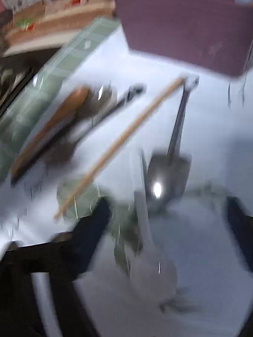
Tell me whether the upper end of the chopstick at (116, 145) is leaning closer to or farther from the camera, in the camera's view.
Farther from the camera.
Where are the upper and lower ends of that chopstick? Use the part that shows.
(184, 76) and (54, 219)
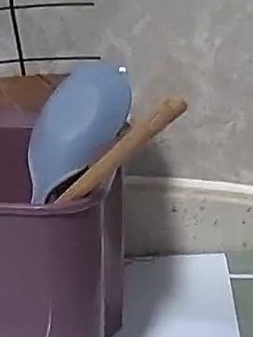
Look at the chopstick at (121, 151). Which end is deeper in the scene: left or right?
The left end.
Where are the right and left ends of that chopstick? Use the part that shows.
(182, 98) and (61, 207)
